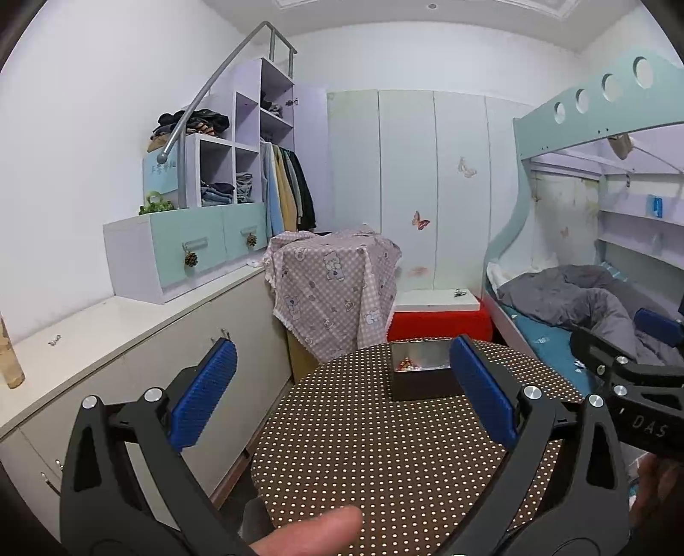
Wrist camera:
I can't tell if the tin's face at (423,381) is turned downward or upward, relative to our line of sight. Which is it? Downward
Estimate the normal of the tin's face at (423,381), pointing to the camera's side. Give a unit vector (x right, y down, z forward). (-0.10, 0.29, -0.95)
